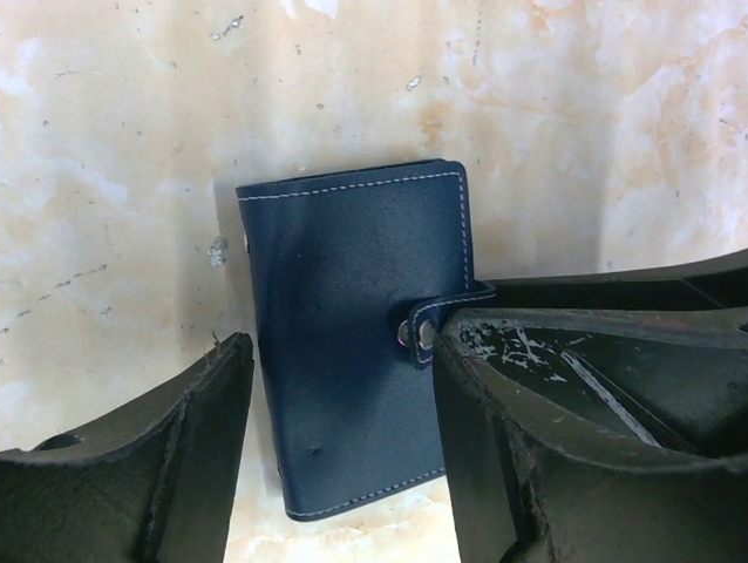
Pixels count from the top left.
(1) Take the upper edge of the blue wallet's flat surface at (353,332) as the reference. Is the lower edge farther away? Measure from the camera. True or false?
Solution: True.
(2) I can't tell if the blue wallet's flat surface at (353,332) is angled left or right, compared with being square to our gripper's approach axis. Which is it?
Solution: Right.
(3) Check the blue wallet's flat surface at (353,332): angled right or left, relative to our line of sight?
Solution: Right.
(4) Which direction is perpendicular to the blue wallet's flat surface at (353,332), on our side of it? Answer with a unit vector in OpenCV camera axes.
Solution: (0.41, 0.14, -0.90)
